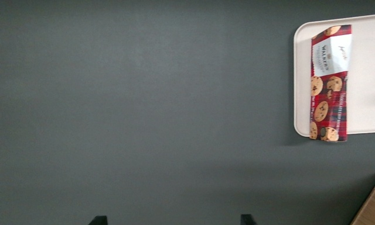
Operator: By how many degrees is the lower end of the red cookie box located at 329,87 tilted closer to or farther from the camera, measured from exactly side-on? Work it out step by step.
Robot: Ends: lower 327,141; upper 331,27
Axis, upper to lower (right, down, forward): x=0.09, y=0.99, z=0.07
Result: 0°
